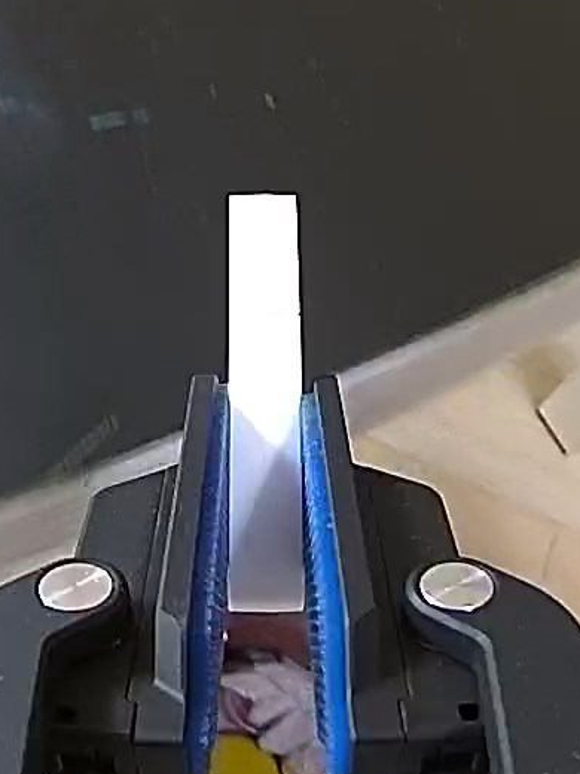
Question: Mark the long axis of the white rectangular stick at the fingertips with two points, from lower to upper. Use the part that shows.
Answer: (265, 611) and (262, 194)

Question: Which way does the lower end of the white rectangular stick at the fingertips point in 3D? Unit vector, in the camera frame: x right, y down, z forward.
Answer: x=0.01, y=0.99, z=-0.14

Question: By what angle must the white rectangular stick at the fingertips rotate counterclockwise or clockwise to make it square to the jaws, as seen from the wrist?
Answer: Turn it clockwise by 1°

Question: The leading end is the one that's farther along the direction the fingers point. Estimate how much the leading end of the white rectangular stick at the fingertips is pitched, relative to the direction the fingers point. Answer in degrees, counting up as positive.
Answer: 54

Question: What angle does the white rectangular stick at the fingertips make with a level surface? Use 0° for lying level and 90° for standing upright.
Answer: 19°

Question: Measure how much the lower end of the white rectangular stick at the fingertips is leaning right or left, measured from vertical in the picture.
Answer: 0°

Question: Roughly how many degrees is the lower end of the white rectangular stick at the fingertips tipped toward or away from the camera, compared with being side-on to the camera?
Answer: Toward the camera by 7°

